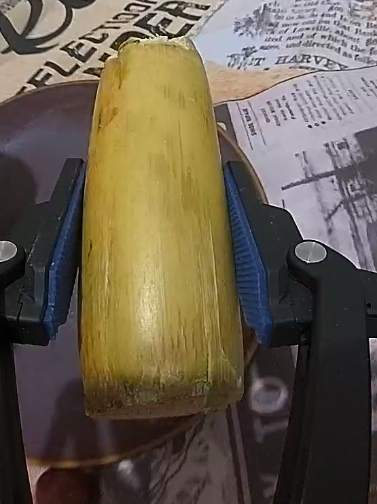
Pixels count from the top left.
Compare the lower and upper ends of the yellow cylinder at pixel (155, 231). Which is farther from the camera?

upper

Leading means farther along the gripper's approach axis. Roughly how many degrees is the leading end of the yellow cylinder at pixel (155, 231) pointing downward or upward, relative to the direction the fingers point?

up by 35°

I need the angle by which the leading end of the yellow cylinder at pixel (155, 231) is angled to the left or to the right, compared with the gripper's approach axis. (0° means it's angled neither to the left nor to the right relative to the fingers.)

left by 2°

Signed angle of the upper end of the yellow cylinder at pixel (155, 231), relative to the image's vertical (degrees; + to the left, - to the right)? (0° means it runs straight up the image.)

2

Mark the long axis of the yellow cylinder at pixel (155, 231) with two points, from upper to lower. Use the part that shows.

(149, 39) and (162, 418)

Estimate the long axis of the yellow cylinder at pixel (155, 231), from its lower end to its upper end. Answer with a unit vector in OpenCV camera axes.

x=-0.07, y=-0.96, z=0.26

